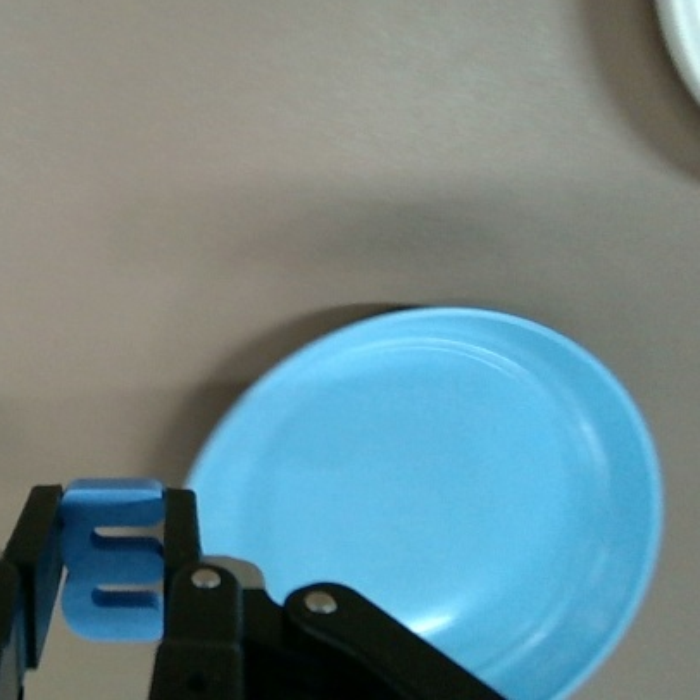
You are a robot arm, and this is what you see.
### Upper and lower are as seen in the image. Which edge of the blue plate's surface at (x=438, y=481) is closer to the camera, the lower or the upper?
upper

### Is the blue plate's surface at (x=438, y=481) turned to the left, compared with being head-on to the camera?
no

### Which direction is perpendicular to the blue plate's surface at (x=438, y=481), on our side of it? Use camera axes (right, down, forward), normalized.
(0.34, 0.29, -0.89)

